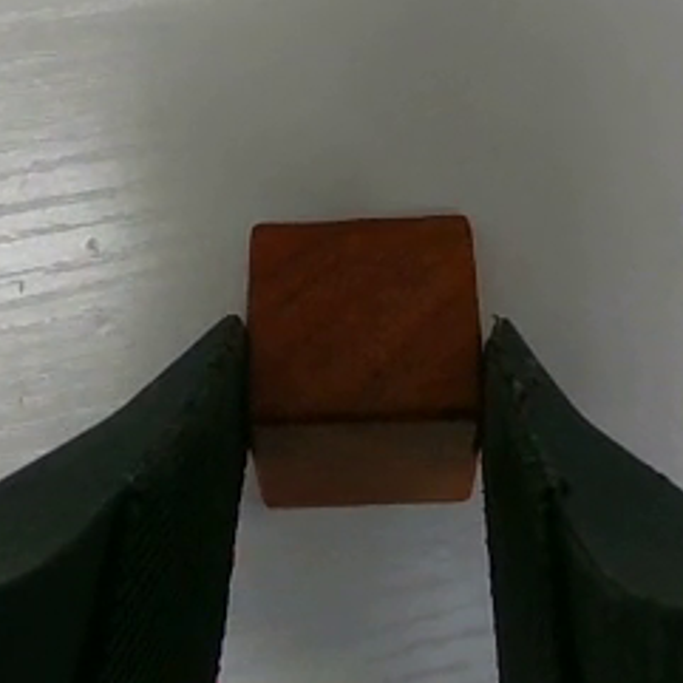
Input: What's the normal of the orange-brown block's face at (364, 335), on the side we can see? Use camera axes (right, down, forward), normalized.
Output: x=-0.04, y=-0.22, z=-0.98
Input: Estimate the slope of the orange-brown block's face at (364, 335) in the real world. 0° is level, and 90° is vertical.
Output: 29 degrees
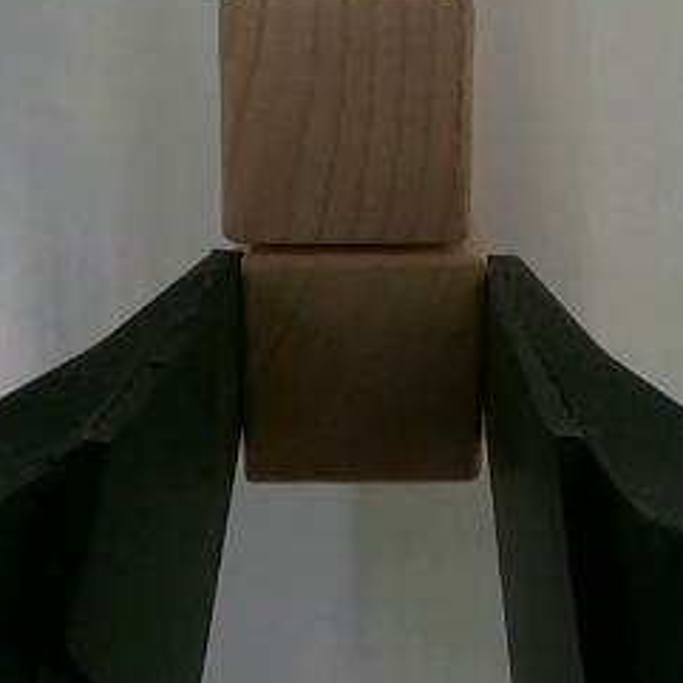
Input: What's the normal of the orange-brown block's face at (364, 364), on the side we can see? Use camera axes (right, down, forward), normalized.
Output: x=-0.03, y=0.35, z=-0.94
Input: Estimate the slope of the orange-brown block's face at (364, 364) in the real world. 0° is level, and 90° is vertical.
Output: 0 degrees
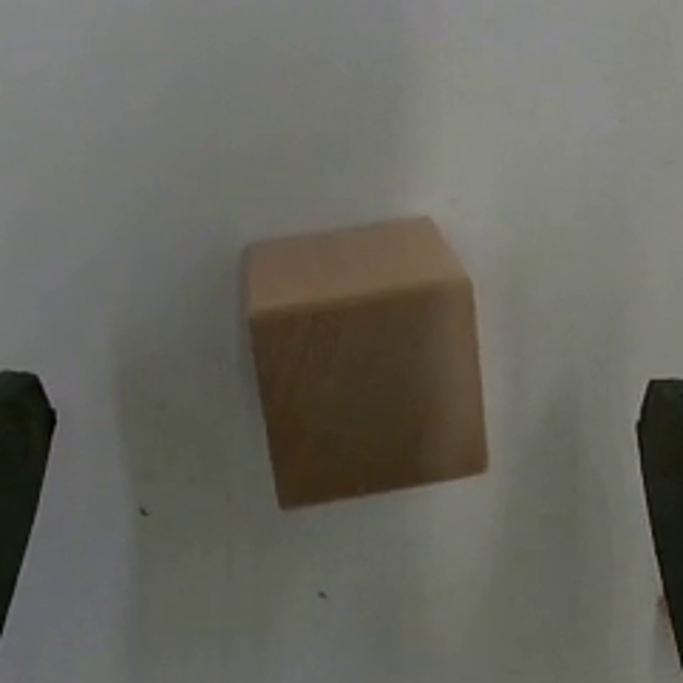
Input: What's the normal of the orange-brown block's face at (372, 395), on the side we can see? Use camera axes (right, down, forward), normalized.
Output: x=0.13, y=0.36, z=-0.92
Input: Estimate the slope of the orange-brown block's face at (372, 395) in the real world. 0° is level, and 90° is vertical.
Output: 2 degrees
